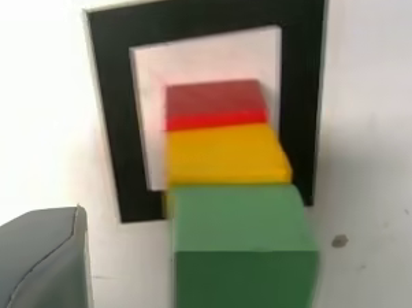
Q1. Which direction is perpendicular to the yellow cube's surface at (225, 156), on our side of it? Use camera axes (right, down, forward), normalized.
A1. x=-0.01, y=-0.91, z=-0.41

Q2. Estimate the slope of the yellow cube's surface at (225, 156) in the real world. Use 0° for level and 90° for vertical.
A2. 89 degrees

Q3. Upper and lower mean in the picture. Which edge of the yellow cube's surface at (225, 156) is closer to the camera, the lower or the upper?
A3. lower

